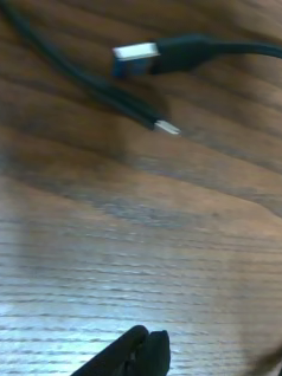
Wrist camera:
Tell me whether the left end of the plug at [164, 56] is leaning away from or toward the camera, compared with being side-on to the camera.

toward the camera

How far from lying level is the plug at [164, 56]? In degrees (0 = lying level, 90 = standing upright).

7°

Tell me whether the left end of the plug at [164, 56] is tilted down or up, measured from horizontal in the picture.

down

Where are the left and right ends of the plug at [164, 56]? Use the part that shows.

[111, 65] and [215, 47]

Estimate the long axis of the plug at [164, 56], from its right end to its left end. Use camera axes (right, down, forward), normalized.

[-0.92, 0.32, -0.22]

